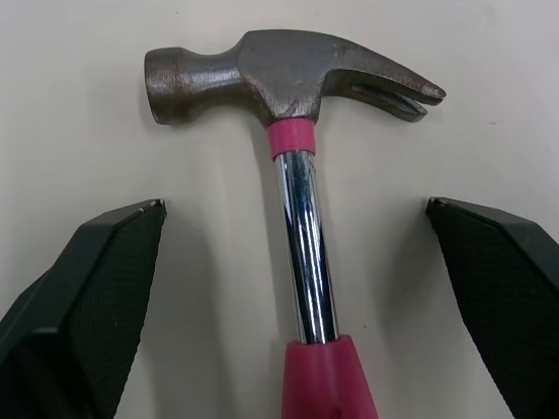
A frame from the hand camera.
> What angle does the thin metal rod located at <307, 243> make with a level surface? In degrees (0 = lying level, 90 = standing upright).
7°.
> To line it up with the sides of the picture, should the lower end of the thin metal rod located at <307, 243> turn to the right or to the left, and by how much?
Turn it 8° left.
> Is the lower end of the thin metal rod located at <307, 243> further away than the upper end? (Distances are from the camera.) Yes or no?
No.
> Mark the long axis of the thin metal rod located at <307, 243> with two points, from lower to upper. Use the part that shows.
<321, 343> and <293, 151>
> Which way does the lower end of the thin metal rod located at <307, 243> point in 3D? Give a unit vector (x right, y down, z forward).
[0.12, 0.95, -0.29]
